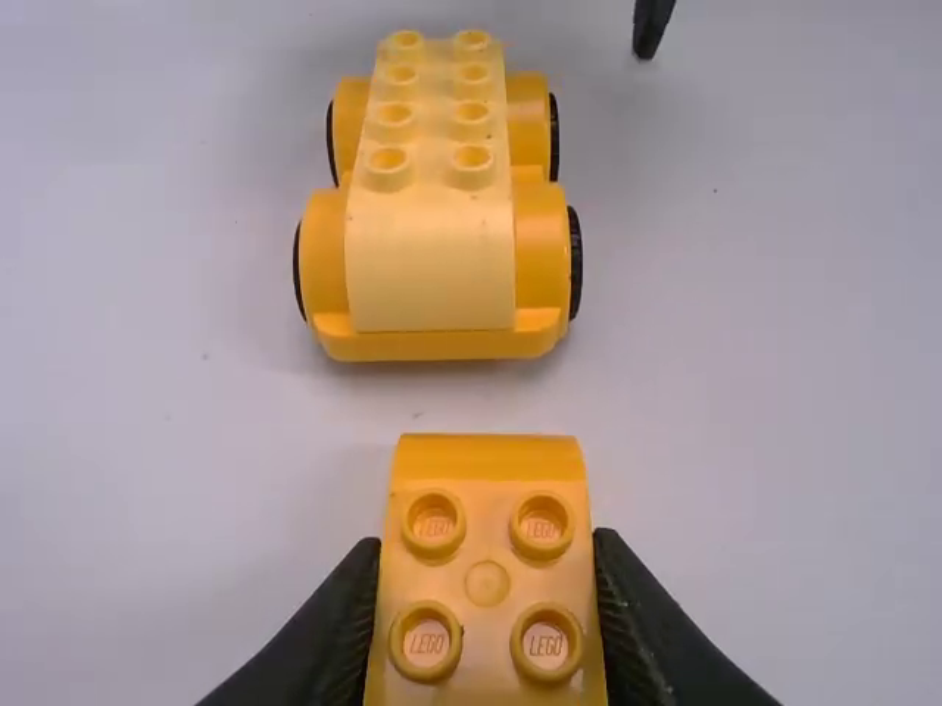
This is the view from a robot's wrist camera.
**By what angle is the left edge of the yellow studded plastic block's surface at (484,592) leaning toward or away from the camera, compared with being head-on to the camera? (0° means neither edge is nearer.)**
1° away from the camera.

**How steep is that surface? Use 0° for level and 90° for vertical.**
5°.

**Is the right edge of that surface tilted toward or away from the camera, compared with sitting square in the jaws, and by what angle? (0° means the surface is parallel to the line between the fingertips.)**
0°.

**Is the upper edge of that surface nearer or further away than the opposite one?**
Further away.

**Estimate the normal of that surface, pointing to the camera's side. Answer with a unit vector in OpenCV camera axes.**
x=-0.03, y=-0.51, z=-0.86

